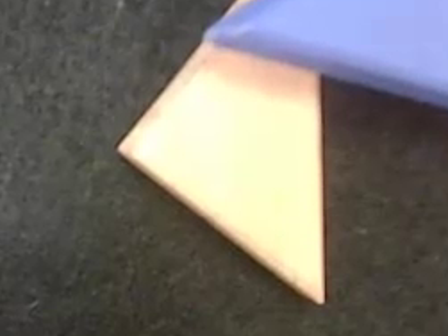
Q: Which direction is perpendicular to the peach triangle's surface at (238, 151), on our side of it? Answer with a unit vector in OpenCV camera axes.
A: x=0.31, y=0.14, z=-0.94
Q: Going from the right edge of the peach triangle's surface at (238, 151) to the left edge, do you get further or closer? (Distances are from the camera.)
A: closer
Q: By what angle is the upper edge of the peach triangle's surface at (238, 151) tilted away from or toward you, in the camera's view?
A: toward by 7°
